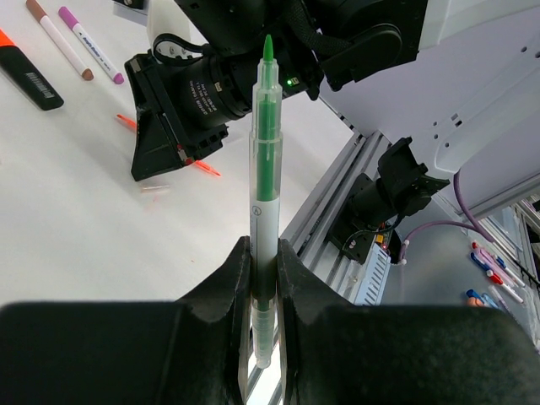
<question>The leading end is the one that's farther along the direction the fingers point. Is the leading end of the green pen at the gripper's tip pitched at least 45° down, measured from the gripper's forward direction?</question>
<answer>No.</answer>
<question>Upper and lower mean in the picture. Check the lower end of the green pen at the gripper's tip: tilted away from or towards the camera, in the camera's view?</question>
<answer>Away from the camera.</answer>
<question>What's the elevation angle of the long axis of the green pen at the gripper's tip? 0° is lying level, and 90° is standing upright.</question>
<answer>49°.</answer>
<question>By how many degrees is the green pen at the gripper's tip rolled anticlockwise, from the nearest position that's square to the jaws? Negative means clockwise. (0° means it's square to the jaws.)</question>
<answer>-1</answer>
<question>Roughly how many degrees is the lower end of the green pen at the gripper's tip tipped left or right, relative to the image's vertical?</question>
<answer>1° left.</answer>
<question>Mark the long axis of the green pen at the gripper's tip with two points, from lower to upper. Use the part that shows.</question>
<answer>(261,368) and (268,35)</answer>
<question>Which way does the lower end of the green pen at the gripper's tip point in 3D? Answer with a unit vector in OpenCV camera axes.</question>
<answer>x=-0.02, y=0.91, z=0.41</answer>
